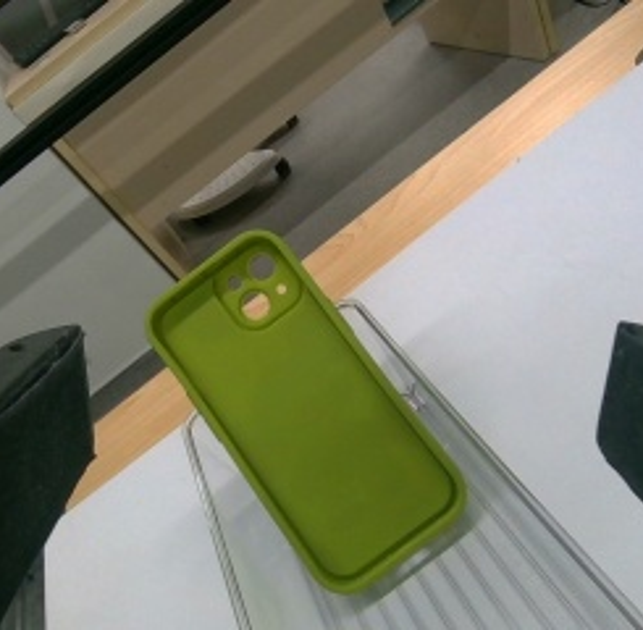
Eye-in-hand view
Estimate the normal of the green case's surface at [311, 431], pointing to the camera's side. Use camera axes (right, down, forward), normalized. x=-0.08, y=-0.11, z=-0.99
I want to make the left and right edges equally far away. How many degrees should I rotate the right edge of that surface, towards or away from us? Turn it 6° away from us.
